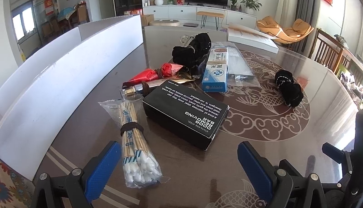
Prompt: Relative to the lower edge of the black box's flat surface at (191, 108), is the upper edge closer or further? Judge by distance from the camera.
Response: further

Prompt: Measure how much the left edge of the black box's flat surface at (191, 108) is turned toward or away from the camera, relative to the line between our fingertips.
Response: 2° away

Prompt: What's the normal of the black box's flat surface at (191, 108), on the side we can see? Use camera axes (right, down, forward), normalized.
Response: x=-0.01, y=-0.72, z=-0.70

